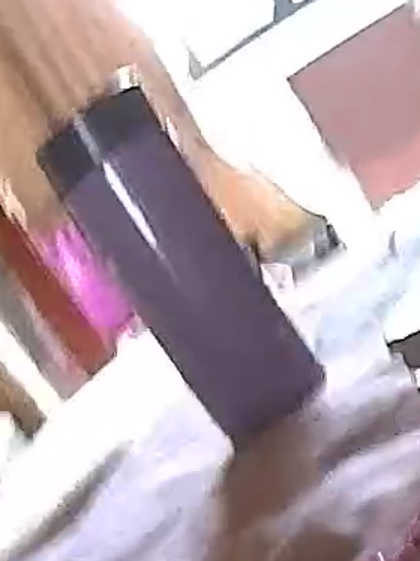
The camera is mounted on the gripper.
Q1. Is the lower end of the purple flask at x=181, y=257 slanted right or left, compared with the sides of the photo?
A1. right

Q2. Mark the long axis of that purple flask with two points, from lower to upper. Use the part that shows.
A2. x=279, y=421 and x=94, y=91

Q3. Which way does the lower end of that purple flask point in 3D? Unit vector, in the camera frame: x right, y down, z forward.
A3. (0.54, 0.84, 0.03)

